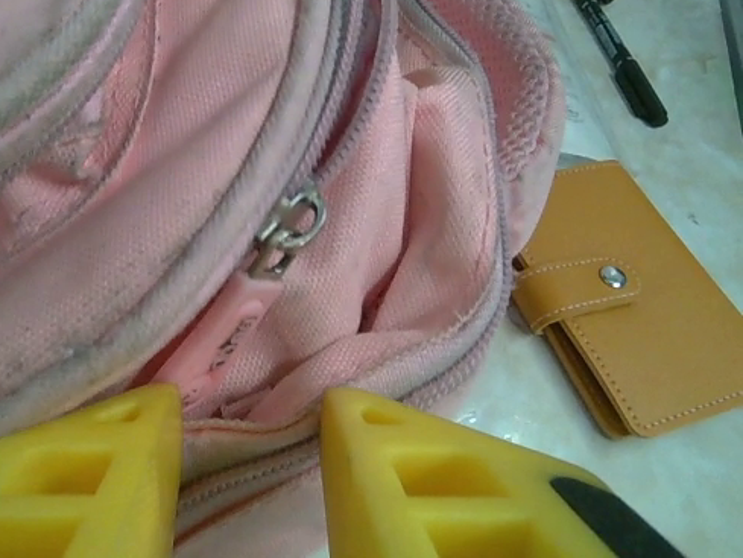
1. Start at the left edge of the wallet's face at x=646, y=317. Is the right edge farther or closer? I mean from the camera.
farther
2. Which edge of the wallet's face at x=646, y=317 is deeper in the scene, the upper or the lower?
the upper edge
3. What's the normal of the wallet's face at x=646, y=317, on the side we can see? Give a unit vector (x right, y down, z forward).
(0.30, -0.50, -0.81)
